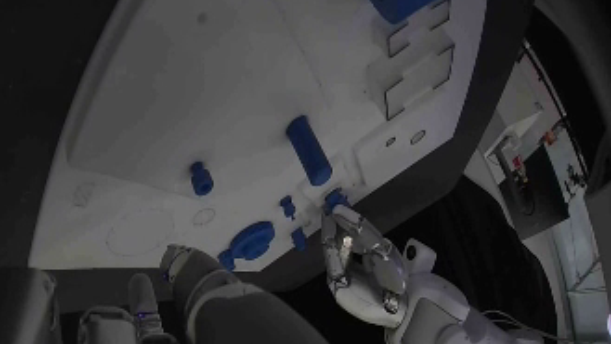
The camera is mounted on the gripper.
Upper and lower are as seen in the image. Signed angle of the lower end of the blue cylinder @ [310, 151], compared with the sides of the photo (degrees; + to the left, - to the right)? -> -27
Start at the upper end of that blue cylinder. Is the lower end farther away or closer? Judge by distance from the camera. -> Closer
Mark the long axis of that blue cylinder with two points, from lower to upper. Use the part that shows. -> [325, 182] and [293, 121]
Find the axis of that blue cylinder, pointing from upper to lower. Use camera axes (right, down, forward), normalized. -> (0.46, 0.80, -0.39)
